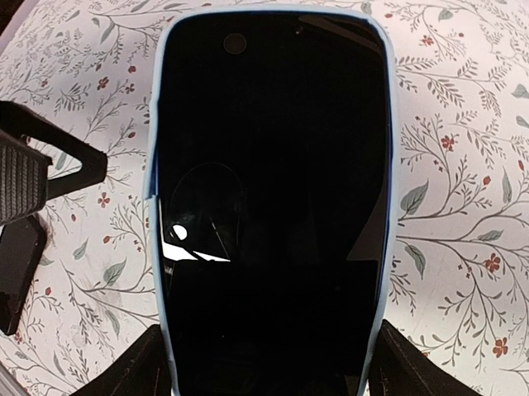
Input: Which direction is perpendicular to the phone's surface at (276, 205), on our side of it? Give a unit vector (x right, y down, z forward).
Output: (-0.01, 0.11, -0.99)
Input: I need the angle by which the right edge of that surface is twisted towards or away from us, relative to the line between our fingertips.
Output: 0°
